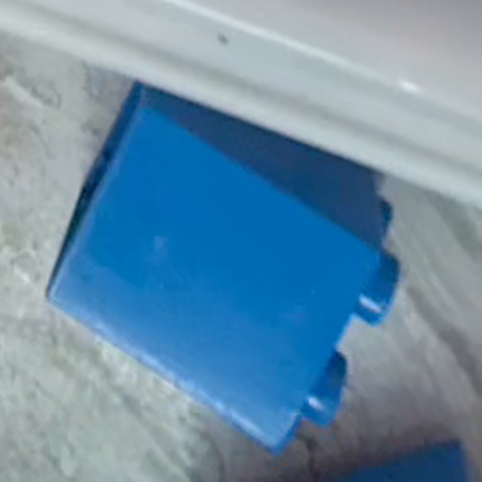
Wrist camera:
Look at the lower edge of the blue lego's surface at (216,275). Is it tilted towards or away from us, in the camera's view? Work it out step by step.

Normal (right, down, forward): x=-0.05, y=0.45, z=-0.89
Result: away

